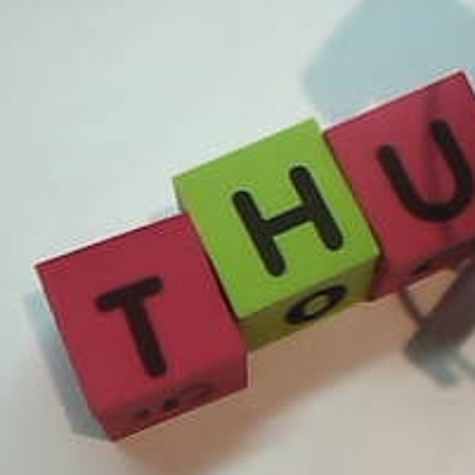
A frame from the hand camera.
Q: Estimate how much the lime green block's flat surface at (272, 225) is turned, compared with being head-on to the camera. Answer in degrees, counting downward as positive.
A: -21
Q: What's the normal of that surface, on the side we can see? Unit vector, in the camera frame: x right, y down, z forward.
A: [-0.04, -0.34, -0.94]
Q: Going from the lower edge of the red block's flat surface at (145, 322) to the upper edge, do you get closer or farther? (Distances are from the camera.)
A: Farther
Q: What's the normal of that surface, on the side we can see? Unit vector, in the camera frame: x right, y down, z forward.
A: [-0.01, -0.34, -0.94]
